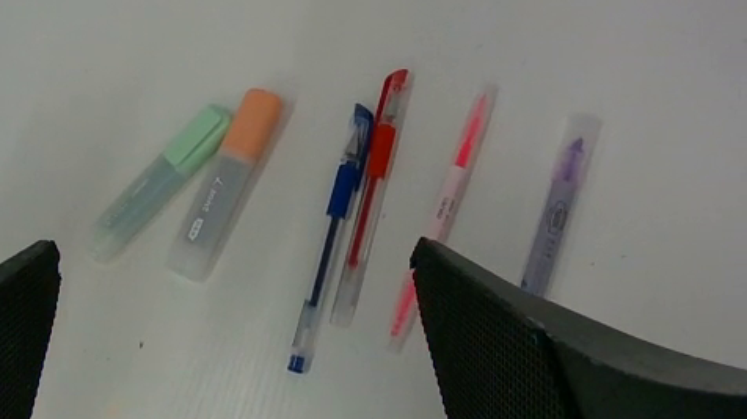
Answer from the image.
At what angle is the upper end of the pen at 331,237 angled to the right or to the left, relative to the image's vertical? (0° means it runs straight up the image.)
to the right by 15°
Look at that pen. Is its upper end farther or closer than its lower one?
farther
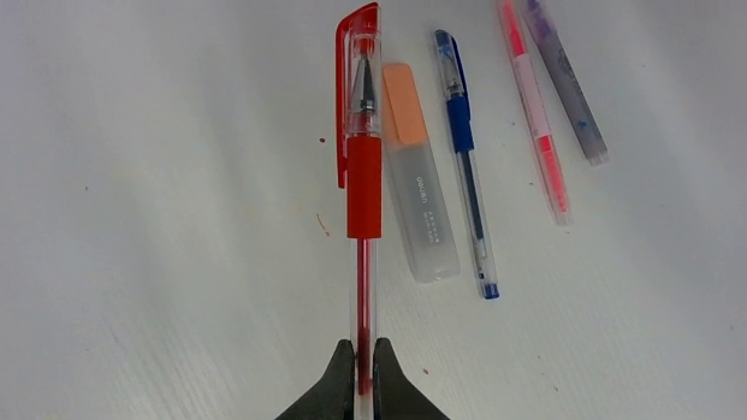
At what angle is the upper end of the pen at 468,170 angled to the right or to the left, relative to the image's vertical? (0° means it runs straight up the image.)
to the left by 10°
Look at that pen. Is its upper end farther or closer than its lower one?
farther
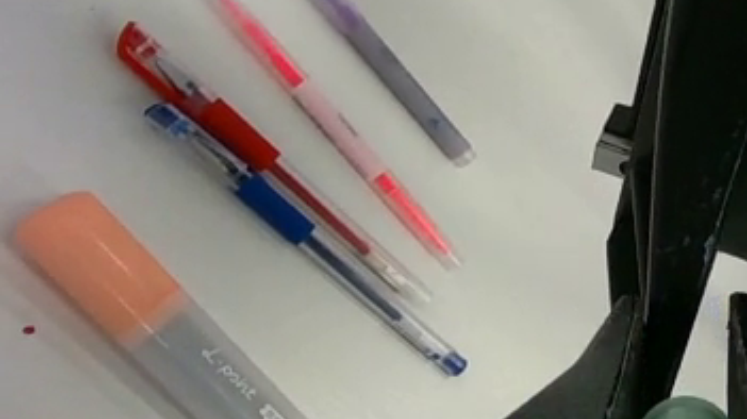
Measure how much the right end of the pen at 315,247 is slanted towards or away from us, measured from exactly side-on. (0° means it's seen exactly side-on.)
away from us by 13°
